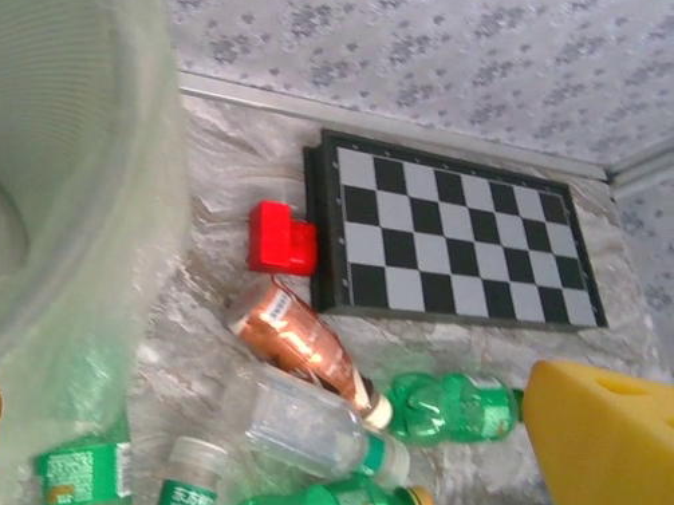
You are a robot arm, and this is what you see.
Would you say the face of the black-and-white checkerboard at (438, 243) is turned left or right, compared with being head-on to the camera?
right
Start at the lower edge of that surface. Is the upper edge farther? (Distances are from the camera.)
yes
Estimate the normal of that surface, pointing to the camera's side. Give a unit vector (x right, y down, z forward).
x=0.51, y=-0.30, z=-0.80
